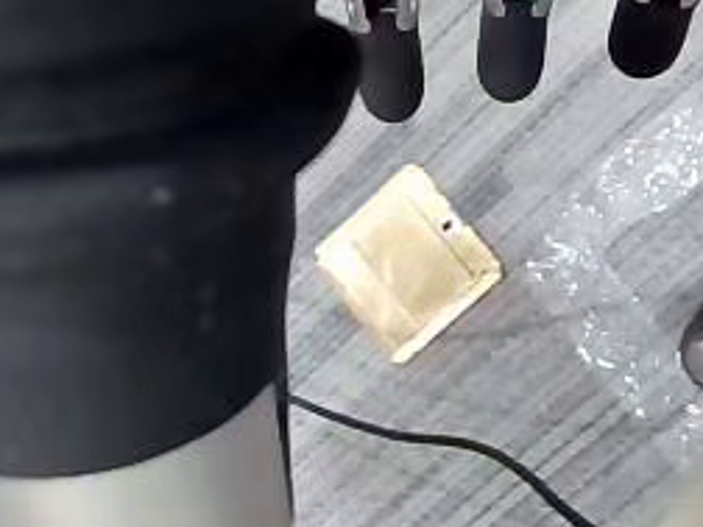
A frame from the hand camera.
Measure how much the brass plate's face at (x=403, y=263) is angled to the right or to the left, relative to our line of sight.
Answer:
To the left by 20 degrees
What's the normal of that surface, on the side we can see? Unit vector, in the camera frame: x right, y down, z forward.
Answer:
x=-0.41, y=0.04, z=-0.91
